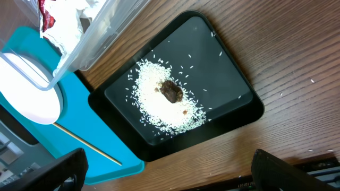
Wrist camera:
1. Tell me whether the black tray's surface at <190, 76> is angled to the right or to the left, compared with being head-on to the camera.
Left.
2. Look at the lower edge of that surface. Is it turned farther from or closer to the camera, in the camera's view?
Farther.
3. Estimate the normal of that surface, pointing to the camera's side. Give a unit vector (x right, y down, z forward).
(-0.27, 0.46, -0.85)
